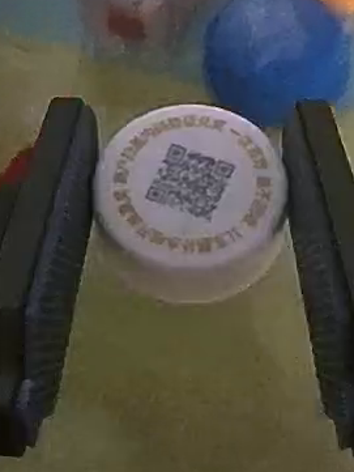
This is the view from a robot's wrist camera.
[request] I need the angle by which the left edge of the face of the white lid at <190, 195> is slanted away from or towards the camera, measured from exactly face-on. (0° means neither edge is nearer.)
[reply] Towards by 1 degree
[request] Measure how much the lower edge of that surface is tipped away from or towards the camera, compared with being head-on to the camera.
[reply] Towards by 26 degrees
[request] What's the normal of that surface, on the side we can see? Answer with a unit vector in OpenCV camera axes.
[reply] x=0.01, y=-0.39, z=-0.92
